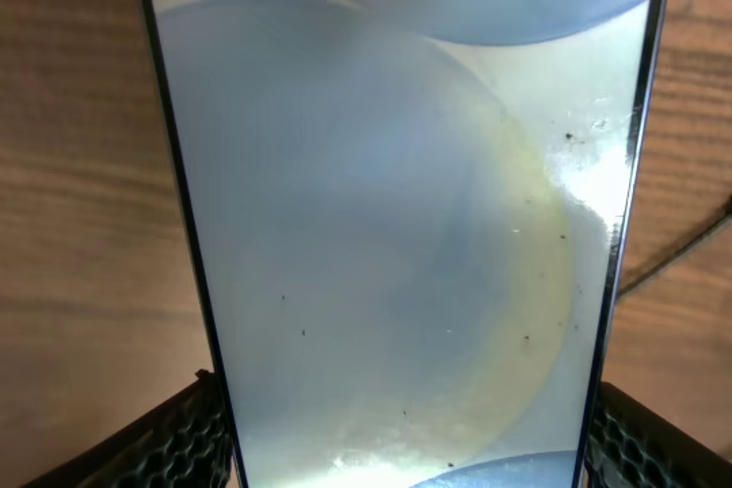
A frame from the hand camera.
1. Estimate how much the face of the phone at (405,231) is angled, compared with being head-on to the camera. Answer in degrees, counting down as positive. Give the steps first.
Normal (right, down, forward): x=-0.06, y=0.29, z=-0.95
Result: 15
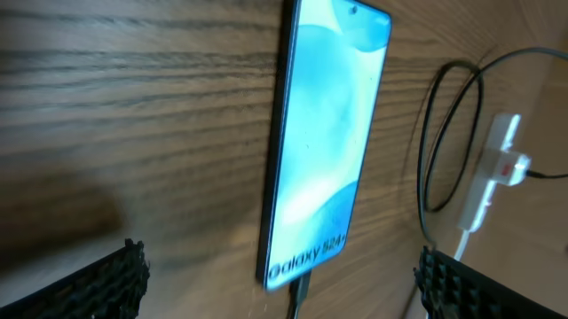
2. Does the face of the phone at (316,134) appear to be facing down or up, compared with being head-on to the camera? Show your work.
Normal (right, down, forward): x=0.65, y=0.30, z=-0.70
Result: down
